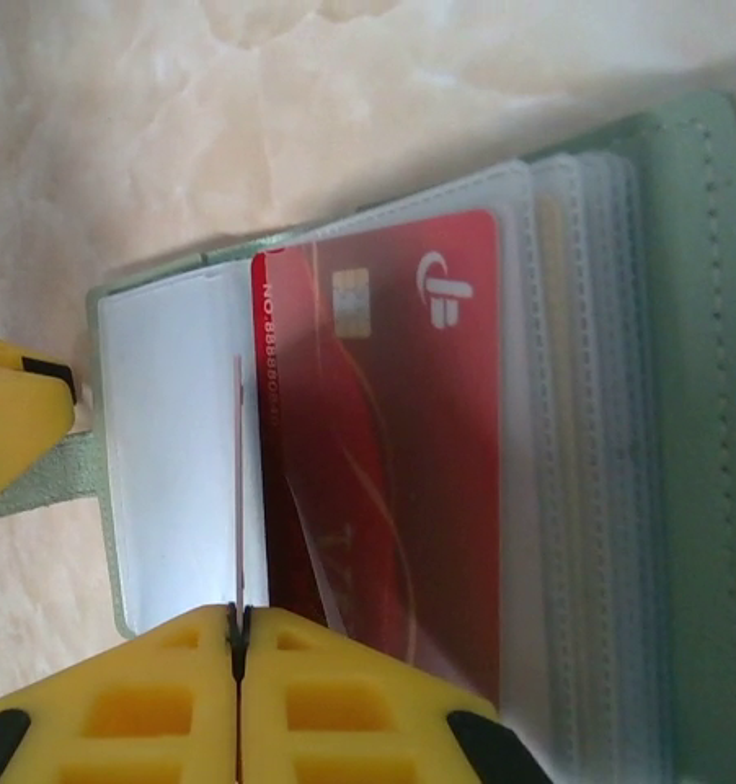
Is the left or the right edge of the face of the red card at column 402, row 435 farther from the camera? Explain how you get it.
Normal (right, down, forward): x=-0.64, y=0.08, z=-0.76
Result: left
